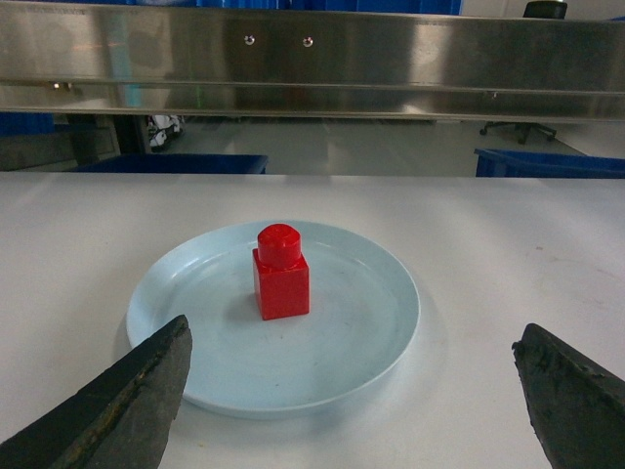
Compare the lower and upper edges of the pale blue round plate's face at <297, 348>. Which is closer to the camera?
Lower
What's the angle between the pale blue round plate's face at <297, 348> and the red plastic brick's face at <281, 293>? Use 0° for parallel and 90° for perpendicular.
89 deg
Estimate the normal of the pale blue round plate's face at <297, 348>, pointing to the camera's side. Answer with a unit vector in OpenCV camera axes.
[0.01, -0.83, -0.55]
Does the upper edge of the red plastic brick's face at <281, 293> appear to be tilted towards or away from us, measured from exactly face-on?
Towards
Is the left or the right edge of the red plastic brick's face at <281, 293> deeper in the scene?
Right
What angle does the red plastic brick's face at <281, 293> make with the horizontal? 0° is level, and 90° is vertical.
89 deg
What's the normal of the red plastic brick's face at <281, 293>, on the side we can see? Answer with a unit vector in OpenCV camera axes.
[0.25, 0.52, -0.82]
